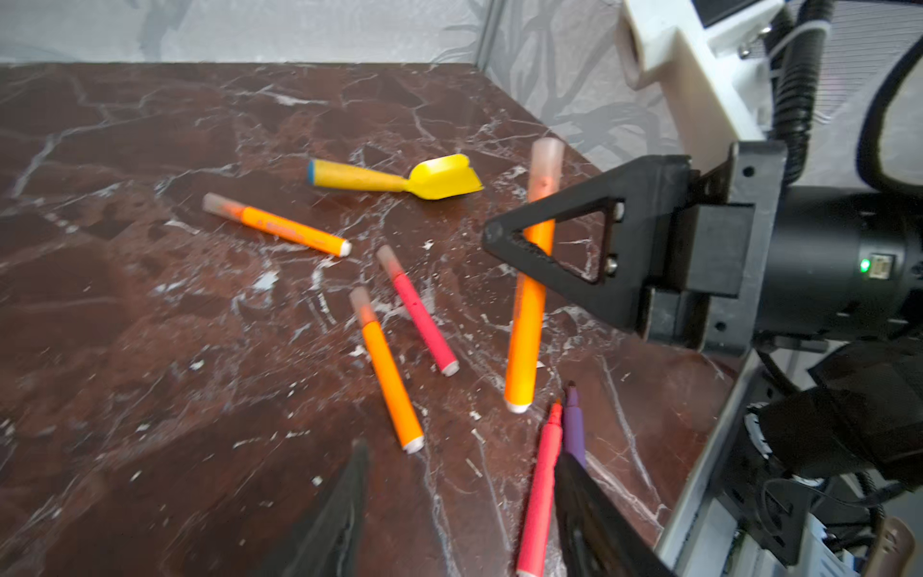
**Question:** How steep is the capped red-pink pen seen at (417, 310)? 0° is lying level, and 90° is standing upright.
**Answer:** 0 deg

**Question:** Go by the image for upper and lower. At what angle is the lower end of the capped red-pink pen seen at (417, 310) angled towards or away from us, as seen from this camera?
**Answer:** towards by 27 deg

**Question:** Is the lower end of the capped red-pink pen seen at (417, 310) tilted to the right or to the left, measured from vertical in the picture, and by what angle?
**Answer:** right by 30 deg

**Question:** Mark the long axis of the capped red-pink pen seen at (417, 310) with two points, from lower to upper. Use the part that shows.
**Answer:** (453, 374) and (381, 247)

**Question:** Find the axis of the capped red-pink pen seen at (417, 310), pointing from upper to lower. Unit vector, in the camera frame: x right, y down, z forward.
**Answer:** (0.52, 0.74, -0.42)

